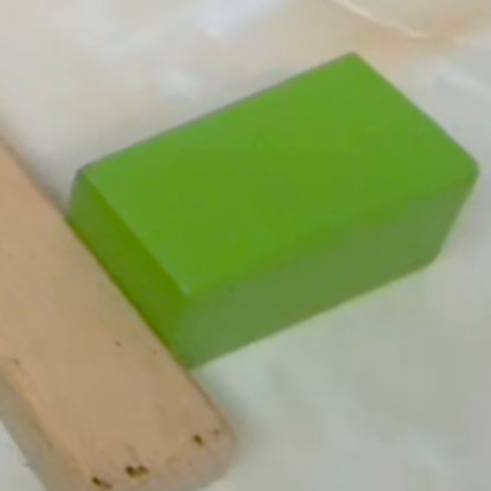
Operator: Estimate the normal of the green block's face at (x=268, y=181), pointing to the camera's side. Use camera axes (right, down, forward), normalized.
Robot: [0.25, -0.55, -0.80]
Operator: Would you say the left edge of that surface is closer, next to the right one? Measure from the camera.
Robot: Yep
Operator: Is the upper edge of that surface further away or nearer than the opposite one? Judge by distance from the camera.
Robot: Further away
